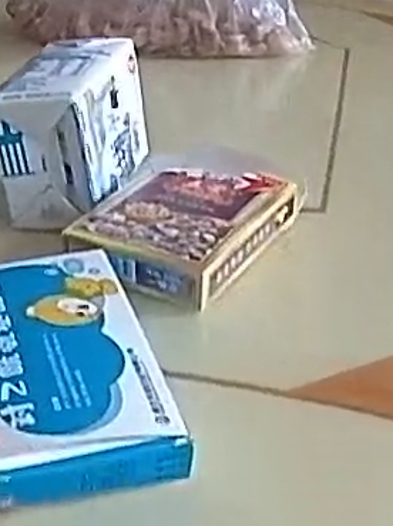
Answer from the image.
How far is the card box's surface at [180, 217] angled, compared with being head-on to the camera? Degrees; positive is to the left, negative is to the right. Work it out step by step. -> Normal (right, down, forward): [0.04, -0.84, -0.54]
Result: -2
